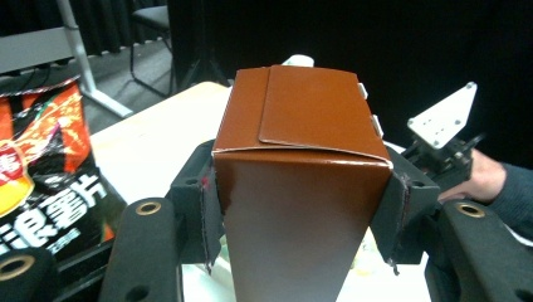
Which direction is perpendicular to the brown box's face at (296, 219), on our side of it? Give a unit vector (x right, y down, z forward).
x=-0.05, y=0.58, z=-0.81
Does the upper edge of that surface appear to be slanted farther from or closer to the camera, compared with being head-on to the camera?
Closer
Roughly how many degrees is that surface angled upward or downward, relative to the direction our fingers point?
18° down
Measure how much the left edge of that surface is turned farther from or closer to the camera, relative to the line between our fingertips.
3° farther
